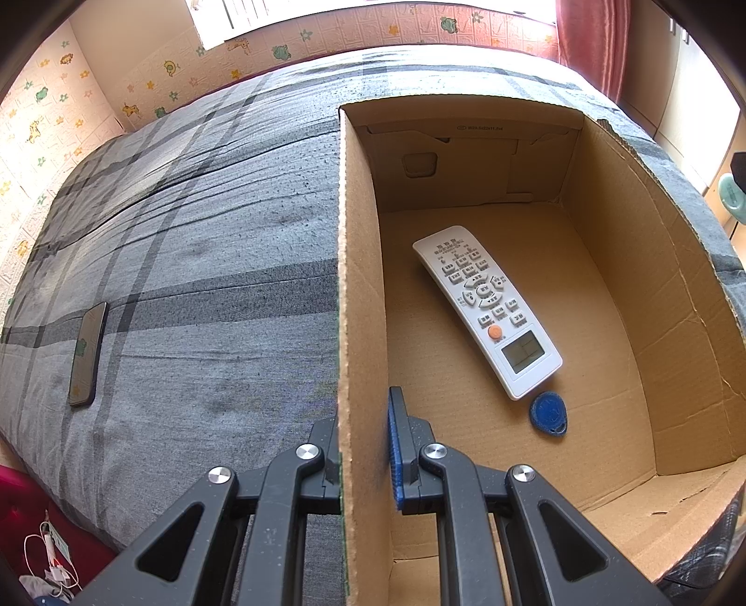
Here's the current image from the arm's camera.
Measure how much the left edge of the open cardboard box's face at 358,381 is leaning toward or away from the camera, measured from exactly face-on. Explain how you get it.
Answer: Normal (right, down, forward): x=0.94, y=-0.22, z=-0.28
Result: 68 degrees toward the camera.
